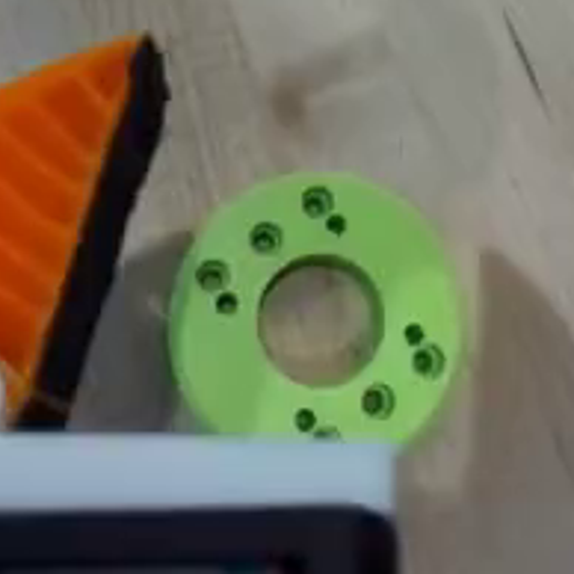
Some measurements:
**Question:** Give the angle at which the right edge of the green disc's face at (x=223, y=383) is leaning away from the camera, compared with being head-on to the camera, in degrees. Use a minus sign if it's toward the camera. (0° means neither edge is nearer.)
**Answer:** 3

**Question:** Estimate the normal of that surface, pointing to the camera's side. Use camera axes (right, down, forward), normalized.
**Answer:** x=0.11, y=-0.08, z=-0.99

